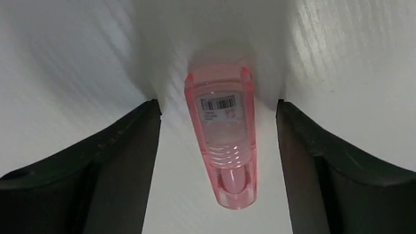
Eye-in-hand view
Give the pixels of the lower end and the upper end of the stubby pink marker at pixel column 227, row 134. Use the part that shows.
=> column 238, row 209 and column 217, row 63
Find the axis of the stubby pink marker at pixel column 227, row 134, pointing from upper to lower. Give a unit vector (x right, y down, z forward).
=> (0.14, 0.73, 0.67)
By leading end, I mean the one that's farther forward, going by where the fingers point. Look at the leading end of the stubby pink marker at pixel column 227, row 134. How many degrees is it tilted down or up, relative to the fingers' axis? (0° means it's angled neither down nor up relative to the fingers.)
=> Up by 74 deg
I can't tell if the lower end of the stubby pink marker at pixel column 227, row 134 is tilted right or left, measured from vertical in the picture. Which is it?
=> Right
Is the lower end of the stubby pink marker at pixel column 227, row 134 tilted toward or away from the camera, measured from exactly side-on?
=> Away
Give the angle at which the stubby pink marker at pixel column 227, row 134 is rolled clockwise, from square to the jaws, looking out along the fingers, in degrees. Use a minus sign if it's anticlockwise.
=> -5
